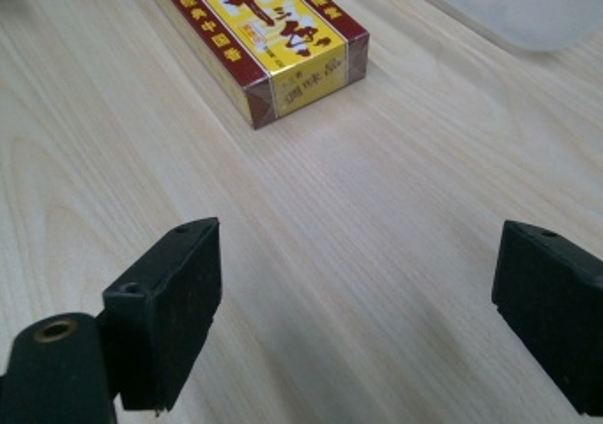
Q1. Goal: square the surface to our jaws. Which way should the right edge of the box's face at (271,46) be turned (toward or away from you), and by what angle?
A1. Turn it 2 degrees away from me

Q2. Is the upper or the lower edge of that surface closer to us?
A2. The lower edge

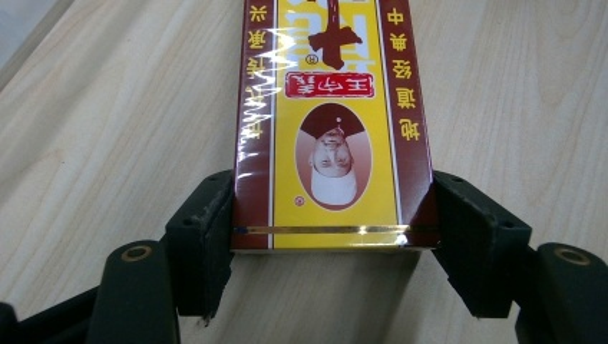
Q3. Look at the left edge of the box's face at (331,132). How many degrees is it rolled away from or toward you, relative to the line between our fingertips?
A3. 1 degree toward me

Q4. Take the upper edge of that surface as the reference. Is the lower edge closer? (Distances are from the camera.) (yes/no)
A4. Yes

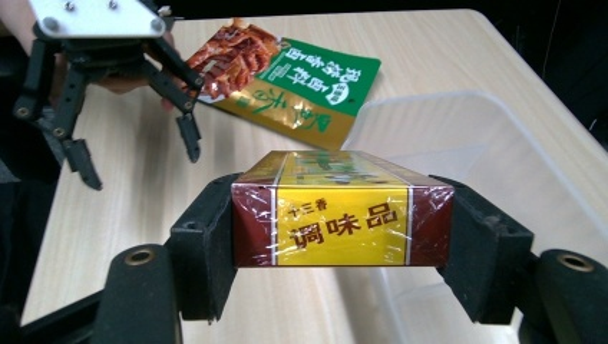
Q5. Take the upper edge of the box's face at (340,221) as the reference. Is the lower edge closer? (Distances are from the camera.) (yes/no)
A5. No

